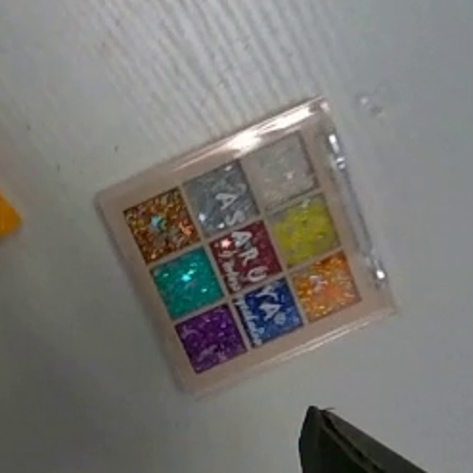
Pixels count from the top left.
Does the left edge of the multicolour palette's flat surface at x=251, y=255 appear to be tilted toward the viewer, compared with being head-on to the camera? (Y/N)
Y
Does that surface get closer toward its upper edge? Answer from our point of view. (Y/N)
Y
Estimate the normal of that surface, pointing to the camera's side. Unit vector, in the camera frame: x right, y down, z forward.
x=0.20, y=0.15, z=-0.97
